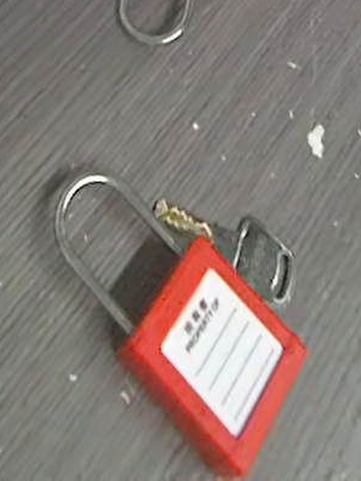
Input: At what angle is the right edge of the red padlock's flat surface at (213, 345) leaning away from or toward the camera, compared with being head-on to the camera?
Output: 19 deg away from the camera
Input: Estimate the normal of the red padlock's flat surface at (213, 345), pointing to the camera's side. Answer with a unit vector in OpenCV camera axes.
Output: x=0.29, y=-0.20, z=-0.94
